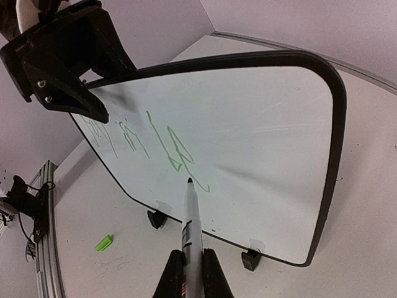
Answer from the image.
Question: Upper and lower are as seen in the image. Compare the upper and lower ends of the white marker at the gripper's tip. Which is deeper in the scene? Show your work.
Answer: Ends: upper (190, 178); lower (194, 297)
Axis, lower to upper (right, down, forward): (-0.05, -0.47, 0.88)
Result: the upper end

